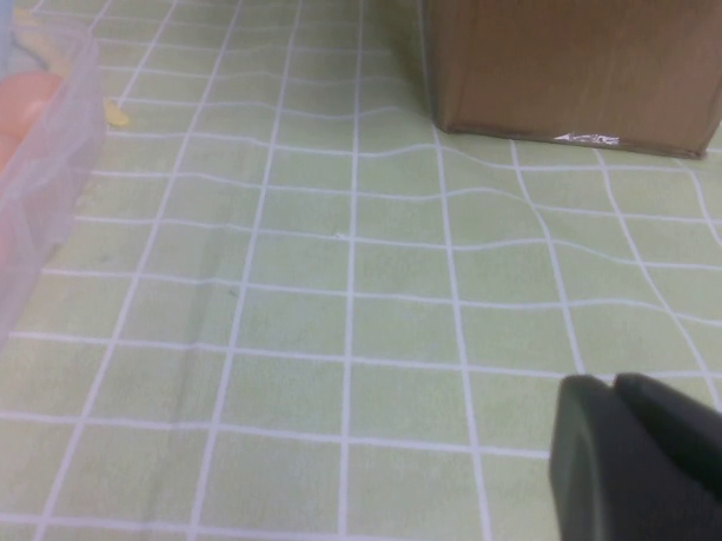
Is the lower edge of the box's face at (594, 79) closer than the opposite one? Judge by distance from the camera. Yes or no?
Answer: no
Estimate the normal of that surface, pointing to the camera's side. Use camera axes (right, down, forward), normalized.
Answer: [-0.09, 0.65, -0.76]
